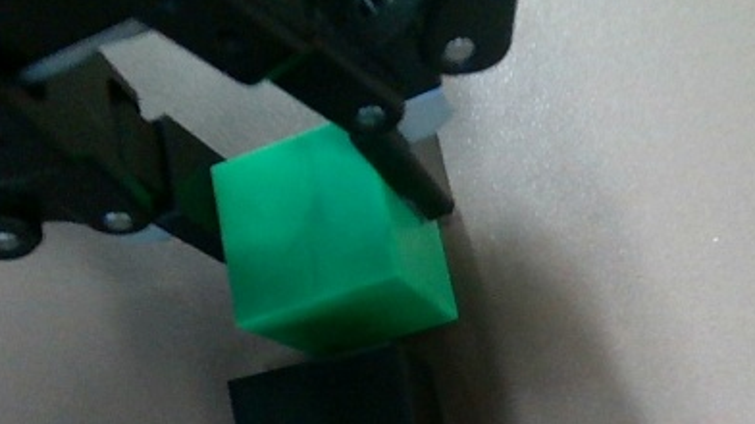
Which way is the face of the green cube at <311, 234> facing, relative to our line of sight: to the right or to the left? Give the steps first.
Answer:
Normal (right, down, forward): x=-0.37, y=-0.30, z=-0.88
Result: to the left
